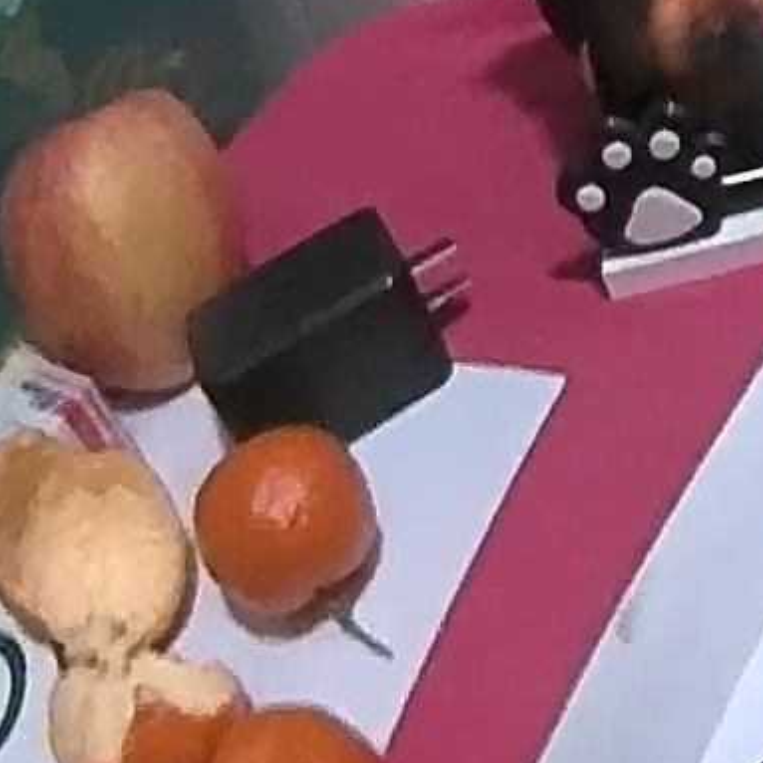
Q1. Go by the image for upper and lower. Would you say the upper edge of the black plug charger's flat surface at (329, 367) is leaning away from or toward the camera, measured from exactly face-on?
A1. Toward the camera

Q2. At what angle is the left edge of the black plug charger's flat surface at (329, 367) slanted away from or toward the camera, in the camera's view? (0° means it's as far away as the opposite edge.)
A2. Toward the camera by 16 degrees

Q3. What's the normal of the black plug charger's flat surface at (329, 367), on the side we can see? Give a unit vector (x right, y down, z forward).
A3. (0.28, 0.47, -0.84)

